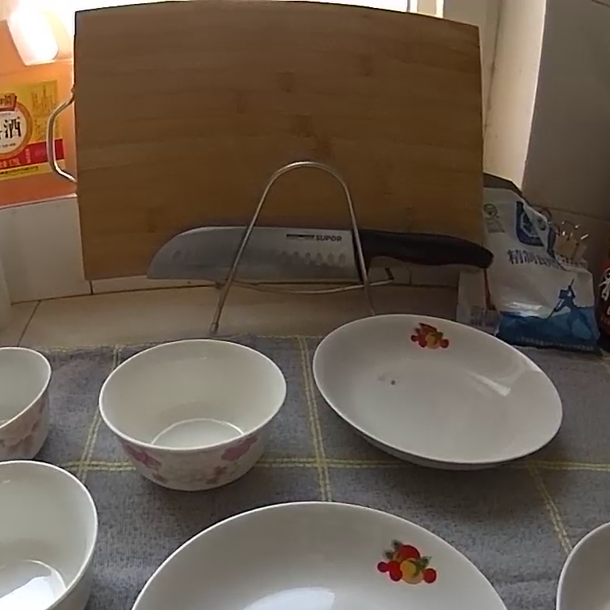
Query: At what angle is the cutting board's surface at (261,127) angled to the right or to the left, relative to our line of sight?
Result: right by 7°
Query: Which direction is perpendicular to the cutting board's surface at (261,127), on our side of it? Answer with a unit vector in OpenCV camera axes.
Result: [0.20, 0.14, -0.97]
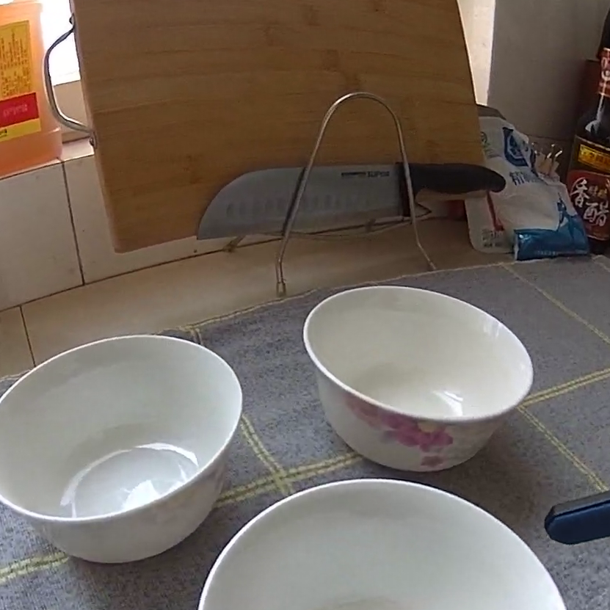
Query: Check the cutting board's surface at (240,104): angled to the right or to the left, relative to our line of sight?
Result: right
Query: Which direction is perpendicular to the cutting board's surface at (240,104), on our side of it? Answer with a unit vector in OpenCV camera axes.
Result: [0.54, 0.11, -0.84]
